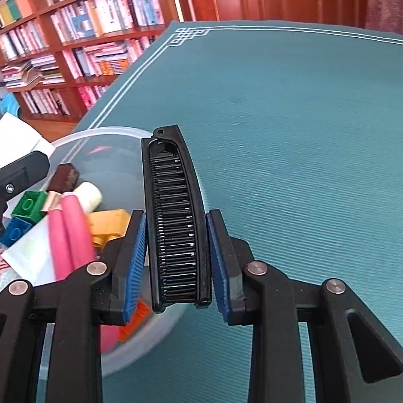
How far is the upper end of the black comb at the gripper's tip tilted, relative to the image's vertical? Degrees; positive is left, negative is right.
8
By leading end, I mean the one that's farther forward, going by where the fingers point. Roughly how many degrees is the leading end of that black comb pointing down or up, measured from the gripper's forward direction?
34° up.
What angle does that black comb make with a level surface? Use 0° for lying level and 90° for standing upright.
6°.
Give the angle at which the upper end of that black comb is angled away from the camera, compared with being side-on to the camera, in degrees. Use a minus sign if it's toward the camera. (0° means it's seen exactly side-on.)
30
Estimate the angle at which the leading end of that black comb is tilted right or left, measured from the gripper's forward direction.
8° left.
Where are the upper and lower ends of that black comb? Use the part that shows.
(161, 126) and (186, 309)
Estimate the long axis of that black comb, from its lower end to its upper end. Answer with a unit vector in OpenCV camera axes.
x=-0.18, y=-0.86, z=0.48
